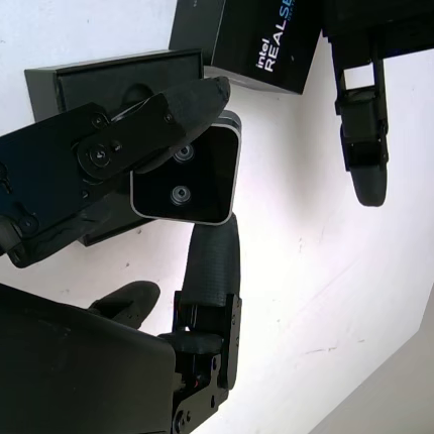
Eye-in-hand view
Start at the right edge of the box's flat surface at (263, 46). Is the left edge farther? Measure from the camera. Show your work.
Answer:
Normal (right, down, forward): (0.68, 0.32, -0.66)
Result: no
